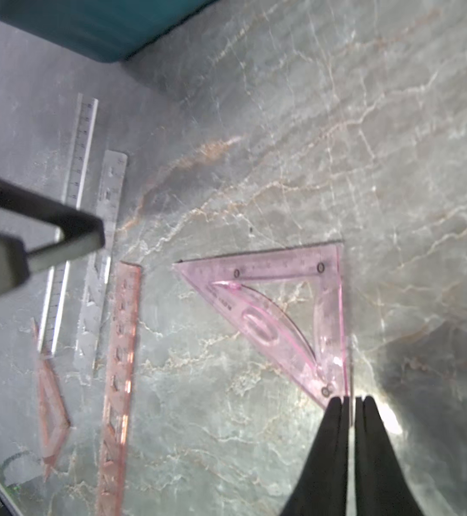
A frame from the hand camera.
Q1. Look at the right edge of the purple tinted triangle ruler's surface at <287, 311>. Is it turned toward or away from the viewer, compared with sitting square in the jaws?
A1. toward

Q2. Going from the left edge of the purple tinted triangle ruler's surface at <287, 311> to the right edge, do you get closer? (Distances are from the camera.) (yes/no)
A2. yes

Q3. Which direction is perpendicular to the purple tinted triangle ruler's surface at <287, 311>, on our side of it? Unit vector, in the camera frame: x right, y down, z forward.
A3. x=-0.76, y=-0.03, z=-0.65

